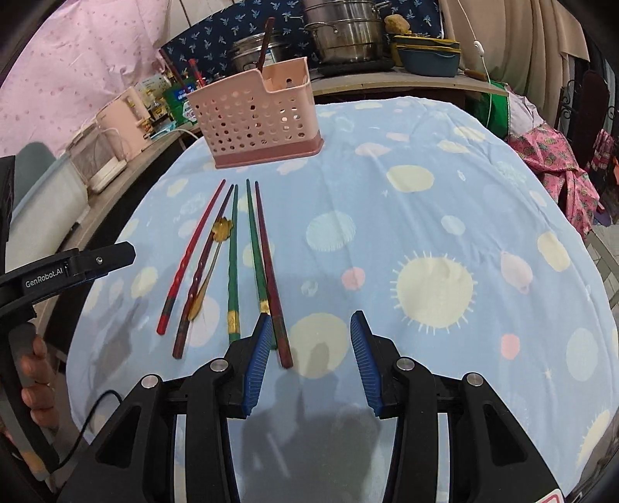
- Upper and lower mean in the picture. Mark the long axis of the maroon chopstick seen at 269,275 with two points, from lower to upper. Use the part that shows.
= 287,368 and 256,181
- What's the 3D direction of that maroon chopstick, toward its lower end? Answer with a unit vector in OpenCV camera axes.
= [0.23, 0.70, -0.68]
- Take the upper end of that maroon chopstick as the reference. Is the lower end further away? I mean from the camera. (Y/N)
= N
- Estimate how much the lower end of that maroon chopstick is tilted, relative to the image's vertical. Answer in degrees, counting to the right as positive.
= 9
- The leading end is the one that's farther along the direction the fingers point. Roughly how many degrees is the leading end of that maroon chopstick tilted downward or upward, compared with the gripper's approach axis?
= 33 degrees up.
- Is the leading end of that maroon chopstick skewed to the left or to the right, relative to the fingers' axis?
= Left.
